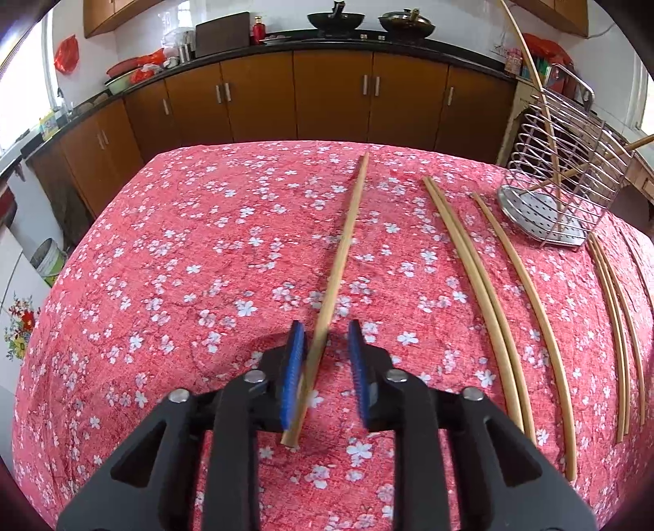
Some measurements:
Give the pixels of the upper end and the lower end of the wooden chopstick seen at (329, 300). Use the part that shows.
(366, 152) and (289, 446)
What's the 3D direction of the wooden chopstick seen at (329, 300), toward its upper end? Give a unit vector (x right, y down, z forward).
[0.22, -0.76, 0.61]
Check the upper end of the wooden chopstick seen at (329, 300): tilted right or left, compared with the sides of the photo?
Right.
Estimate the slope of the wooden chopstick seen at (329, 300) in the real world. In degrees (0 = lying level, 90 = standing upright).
1°.
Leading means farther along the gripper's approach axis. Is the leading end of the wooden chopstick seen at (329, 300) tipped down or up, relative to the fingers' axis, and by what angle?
Up by 36°.
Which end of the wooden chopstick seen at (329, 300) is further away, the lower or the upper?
Upper.
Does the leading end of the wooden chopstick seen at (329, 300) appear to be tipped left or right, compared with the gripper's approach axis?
Right.
